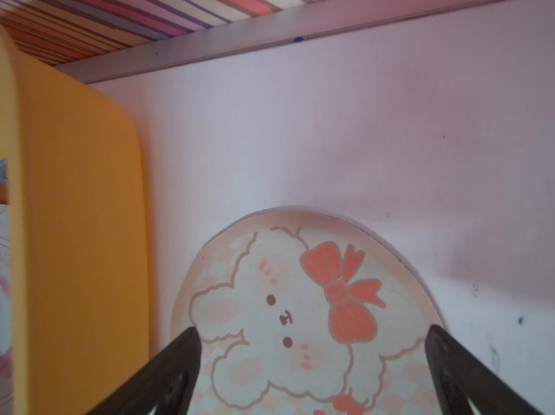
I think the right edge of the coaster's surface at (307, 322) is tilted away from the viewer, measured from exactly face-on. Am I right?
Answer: No.
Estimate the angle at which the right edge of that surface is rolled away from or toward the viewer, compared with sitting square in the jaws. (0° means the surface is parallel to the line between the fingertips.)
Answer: 15° toward.
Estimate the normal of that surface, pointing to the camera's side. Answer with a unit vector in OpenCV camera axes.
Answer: (-0.43, -0.02, -0.90)
